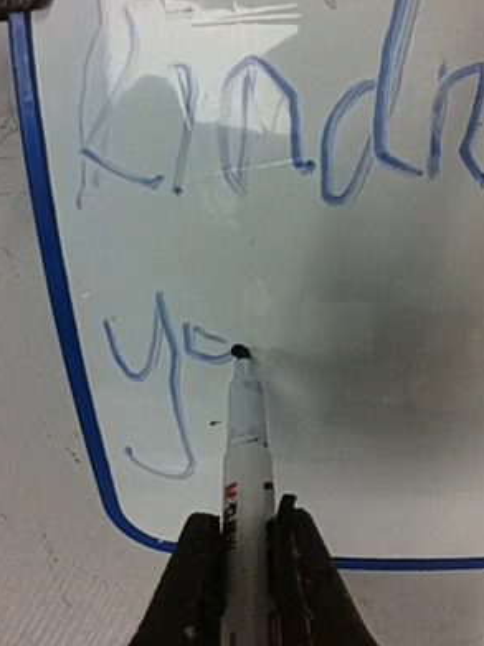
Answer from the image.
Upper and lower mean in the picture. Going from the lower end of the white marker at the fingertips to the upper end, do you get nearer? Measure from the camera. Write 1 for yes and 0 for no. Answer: 0
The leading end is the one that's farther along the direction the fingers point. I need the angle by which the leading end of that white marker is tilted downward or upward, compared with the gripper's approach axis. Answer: Down by 5°
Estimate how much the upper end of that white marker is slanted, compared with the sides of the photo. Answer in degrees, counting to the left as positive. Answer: 0
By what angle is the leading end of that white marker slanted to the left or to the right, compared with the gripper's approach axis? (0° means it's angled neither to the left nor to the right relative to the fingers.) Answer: 0°
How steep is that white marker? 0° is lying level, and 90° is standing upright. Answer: 35°
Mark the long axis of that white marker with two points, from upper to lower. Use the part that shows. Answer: (x=245, y=345) and (x=248, y=645)
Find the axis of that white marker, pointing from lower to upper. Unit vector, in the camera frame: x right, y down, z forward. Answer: [0.00, -0.48, 0.88]
